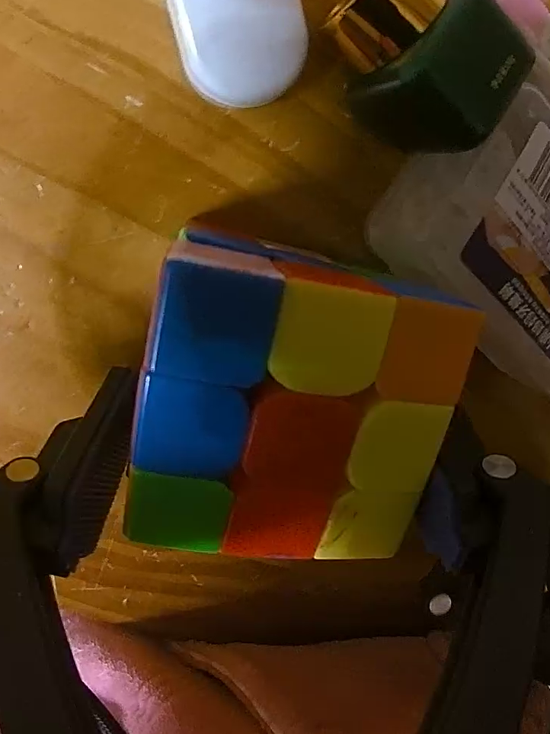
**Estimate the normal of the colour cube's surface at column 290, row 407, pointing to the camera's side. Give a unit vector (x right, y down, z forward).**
[0.11, 0.36, -0.93]

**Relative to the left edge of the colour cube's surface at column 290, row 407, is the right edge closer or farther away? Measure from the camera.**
farther away

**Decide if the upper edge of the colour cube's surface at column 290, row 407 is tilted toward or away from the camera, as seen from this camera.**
toward

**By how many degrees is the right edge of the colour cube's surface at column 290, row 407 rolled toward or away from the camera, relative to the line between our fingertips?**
away by 3 degrees

